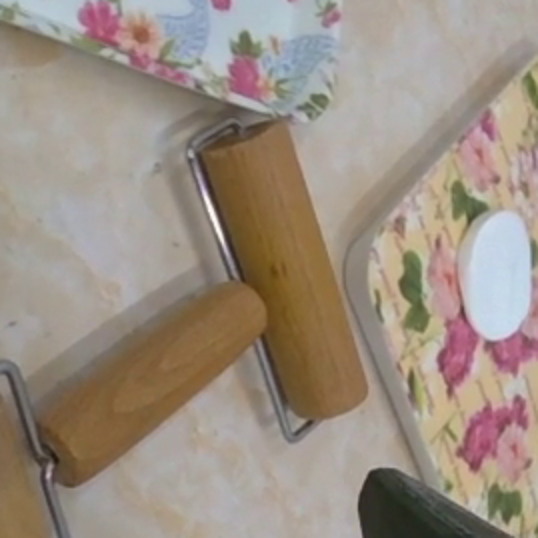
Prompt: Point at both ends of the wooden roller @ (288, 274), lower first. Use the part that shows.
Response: (331, 417) and (244, 130)

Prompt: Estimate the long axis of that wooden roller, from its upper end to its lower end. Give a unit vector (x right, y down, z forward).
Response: x=0.29, y=0.92, z=0.27

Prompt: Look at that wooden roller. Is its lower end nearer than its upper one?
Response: No

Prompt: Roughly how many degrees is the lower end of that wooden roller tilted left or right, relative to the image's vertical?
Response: 17° right

